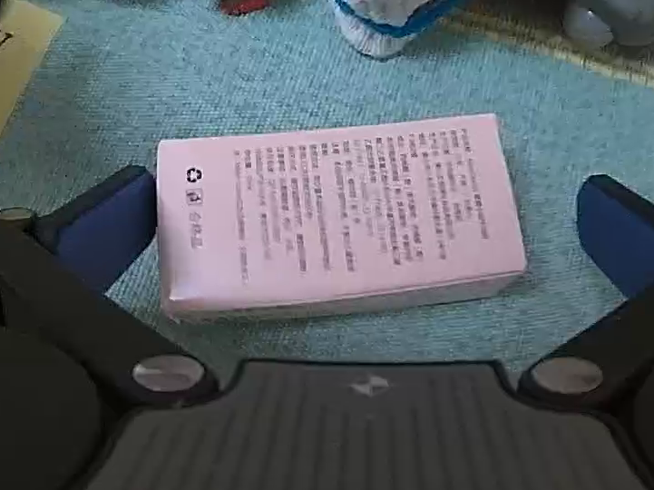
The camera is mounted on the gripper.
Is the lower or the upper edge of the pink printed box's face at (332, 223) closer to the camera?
the lower edge

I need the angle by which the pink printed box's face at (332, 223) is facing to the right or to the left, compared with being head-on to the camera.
2 degrees to the right

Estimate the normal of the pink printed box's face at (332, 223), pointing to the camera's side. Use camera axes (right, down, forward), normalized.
x=0.03, y=-0.16, z=-0.99

